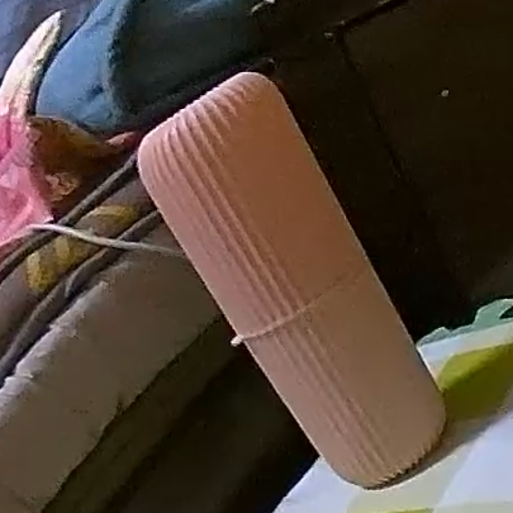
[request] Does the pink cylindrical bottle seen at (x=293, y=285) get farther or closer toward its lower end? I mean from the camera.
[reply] farther
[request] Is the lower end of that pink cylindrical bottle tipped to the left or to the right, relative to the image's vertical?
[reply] right
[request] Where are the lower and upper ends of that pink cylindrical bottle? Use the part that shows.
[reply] (x=407, y=471) and (x=189, y=103)
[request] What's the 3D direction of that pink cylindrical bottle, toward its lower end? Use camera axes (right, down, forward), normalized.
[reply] [0.53, 0.82, 0.21]
